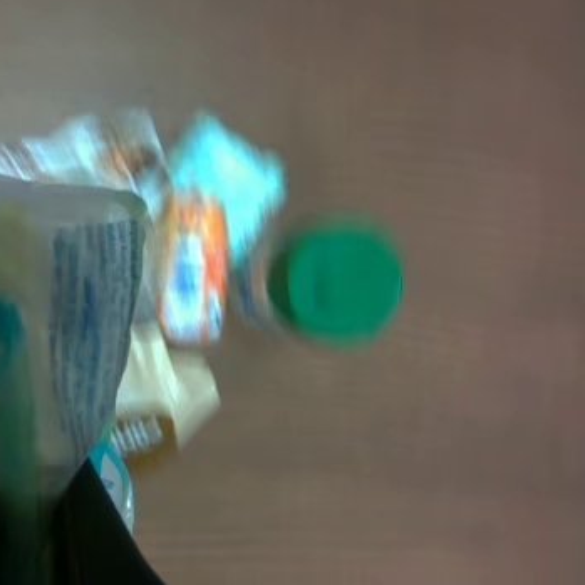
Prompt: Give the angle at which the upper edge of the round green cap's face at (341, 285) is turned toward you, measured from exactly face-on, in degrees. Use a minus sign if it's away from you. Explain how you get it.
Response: Normal (right, down, forward): [0.47, 0.08, -0.88]
Result: 5

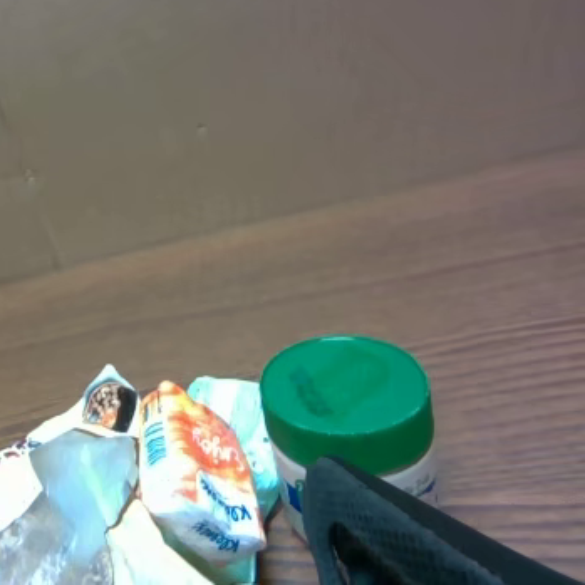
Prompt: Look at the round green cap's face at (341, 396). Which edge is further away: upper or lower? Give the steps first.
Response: Normal (right, down, forward): [-0.13, -0.83, -0.55]
Result: upper

